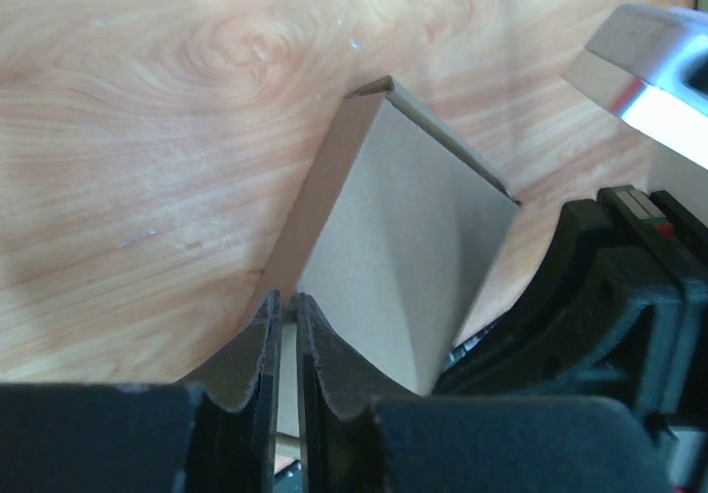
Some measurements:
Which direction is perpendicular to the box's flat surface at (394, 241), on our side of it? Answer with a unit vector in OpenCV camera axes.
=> (0.55, 0.16, -0.82)
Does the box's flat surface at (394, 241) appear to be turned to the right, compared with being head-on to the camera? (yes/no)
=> yes
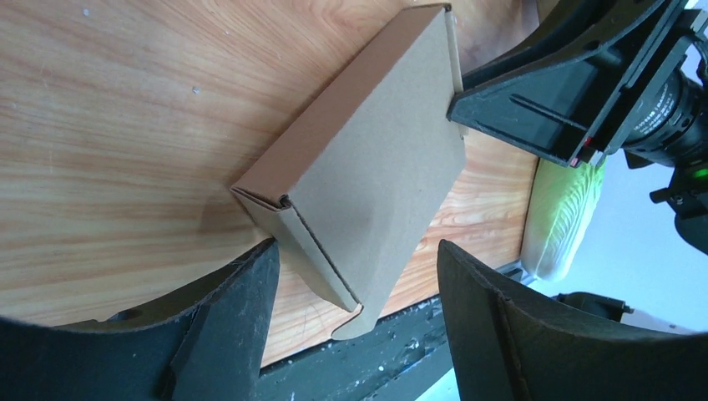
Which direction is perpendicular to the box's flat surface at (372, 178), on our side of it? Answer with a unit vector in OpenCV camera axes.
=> (0.77, 0.22, -0.60)
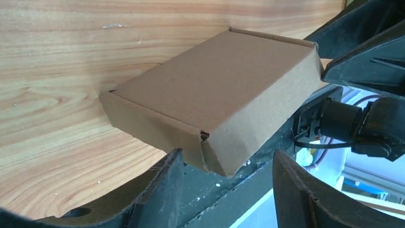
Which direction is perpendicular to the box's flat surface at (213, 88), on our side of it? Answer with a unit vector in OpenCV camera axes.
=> (-0.13, -0.83, -0.55)
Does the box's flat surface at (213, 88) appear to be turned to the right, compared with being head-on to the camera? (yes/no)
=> no
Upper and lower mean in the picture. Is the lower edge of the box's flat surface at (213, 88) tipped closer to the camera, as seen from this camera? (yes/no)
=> yes
